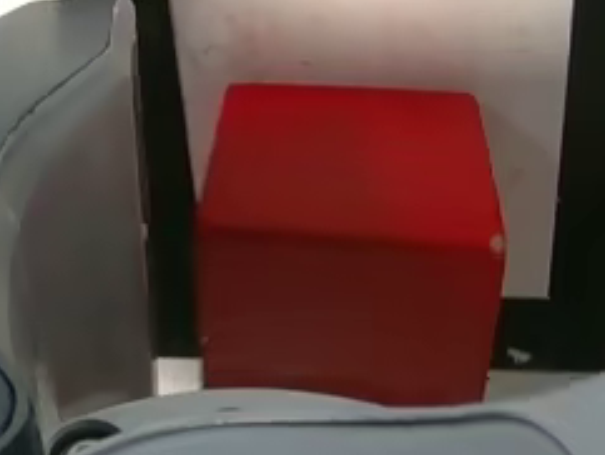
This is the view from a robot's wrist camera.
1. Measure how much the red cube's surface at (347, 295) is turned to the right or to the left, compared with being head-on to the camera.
Left by 2 deg
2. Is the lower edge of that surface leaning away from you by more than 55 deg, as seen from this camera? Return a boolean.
False
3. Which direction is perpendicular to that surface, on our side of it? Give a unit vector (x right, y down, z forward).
[-0.06, 0.54, -0.84]
